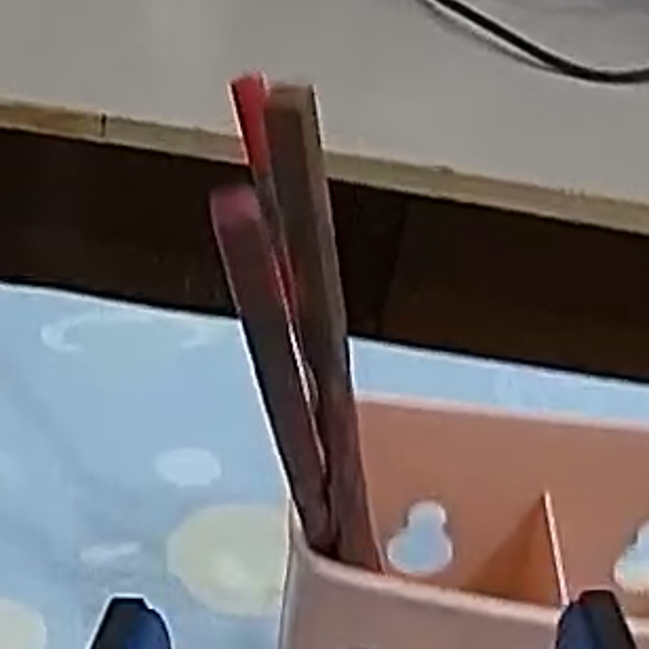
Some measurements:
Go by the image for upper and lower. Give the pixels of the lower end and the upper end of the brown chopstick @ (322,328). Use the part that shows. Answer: (360,572) and (285,83)
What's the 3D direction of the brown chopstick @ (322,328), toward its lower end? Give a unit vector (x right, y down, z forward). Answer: (0.12, 0.79, 0.60)
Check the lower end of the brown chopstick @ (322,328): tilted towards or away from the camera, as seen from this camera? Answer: Away from the camera.
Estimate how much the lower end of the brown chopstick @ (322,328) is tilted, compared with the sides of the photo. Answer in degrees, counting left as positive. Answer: -9
